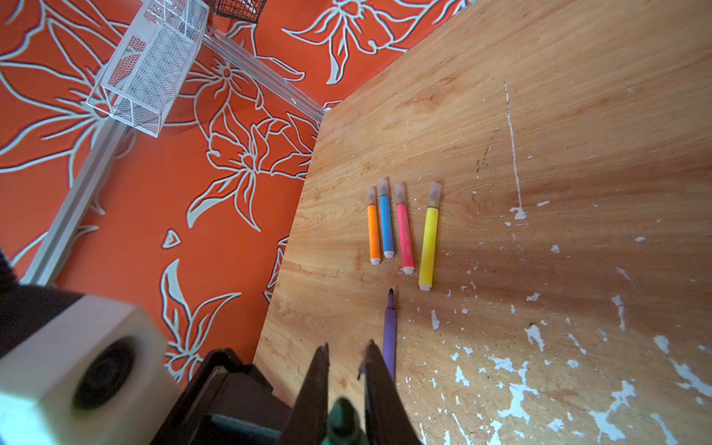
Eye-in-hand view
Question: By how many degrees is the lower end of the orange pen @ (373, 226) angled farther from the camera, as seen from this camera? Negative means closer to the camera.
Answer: -32

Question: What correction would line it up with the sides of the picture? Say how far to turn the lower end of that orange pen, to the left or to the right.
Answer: turn it to the left by 4°

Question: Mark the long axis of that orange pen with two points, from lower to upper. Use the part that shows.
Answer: (375, 264) and (370, 187)

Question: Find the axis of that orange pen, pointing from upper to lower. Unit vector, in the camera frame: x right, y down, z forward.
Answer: [0.02, 0.84, -0.54]

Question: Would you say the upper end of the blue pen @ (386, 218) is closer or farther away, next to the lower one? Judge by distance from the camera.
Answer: farther away

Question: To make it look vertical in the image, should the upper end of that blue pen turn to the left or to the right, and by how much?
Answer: turn it to the right by 4°

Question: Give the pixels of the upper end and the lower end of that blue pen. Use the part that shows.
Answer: (382, 178) and (389, 258)

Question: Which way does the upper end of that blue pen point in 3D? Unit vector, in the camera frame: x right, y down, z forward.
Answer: [-0.01, -0.86, 0.52]

